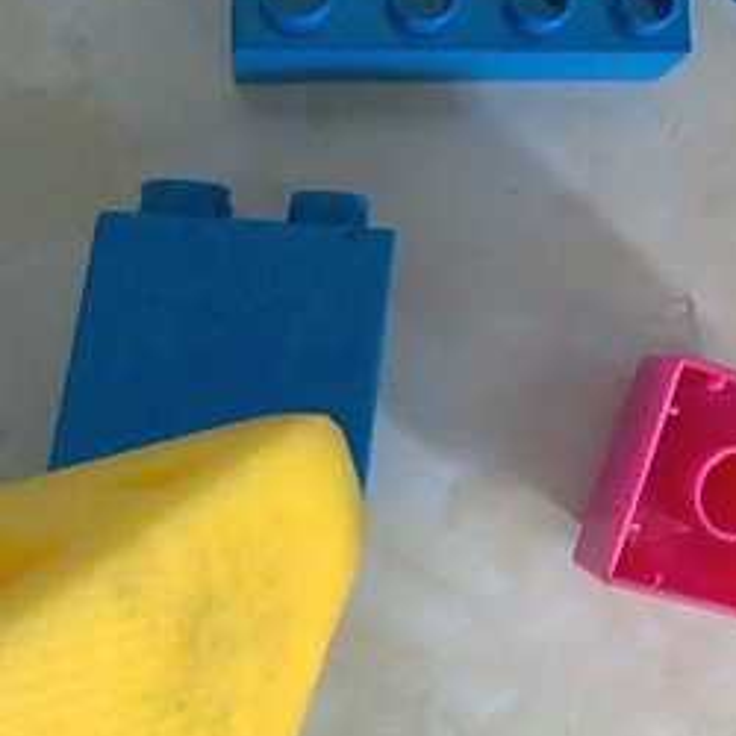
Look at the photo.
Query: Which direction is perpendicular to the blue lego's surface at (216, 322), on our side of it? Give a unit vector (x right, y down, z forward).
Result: [0.04, -0.01, -1.00]
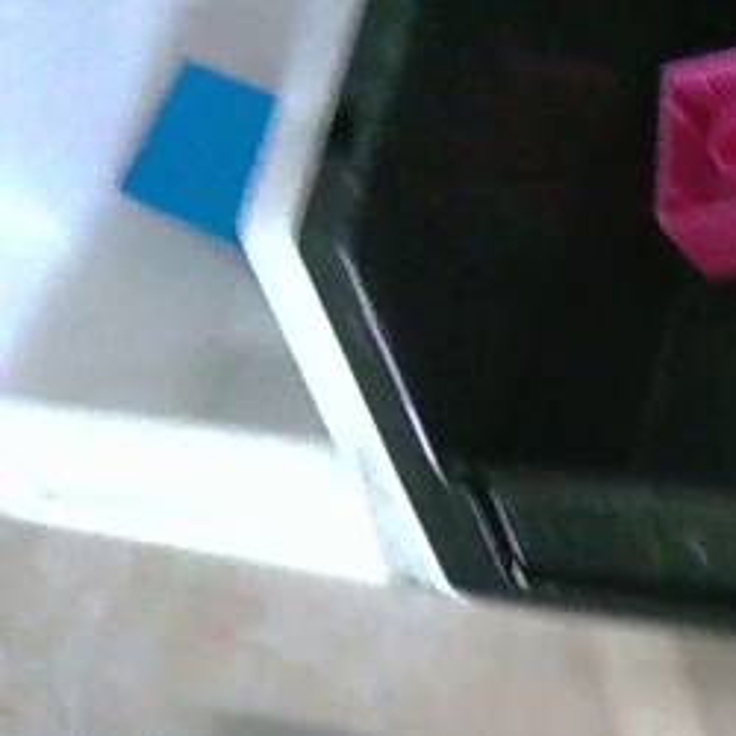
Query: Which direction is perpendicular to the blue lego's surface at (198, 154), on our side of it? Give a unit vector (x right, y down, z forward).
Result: [-0.64, -0.37, -0.67]
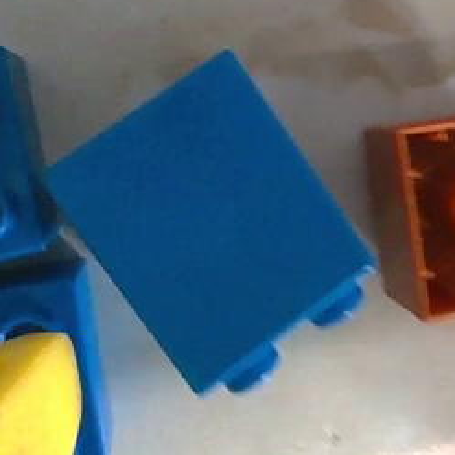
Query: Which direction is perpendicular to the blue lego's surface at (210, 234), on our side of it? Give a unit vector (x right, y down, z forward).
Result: [0.11, 0.13, -0.99]
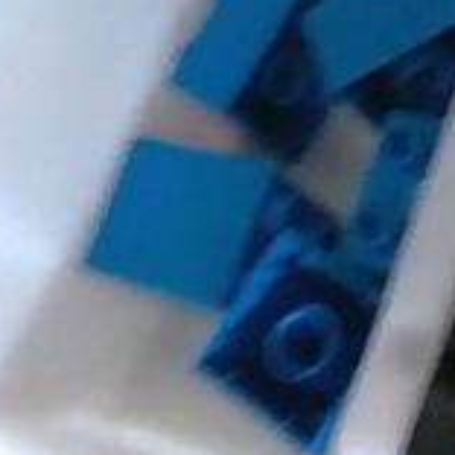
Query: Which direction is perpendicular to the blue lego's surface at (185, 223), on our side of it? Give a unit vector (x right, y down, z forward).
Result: [-0.55, -0.26, -0.79]
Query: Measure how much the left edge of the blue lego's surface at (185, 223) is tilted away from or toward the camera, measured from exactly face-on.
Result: away by 37 degrees
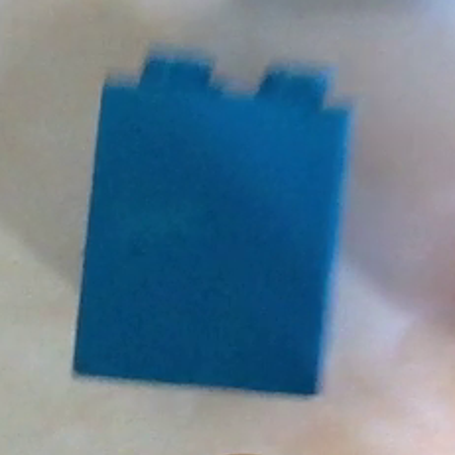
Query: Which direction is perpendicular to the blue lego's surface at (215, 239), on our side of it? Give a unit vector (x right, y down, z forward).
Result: [-0.14, 0.03, -0.99]
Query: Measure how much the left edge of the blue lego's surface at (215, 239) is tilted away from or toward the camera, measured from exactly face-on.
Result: away by 9 degrees
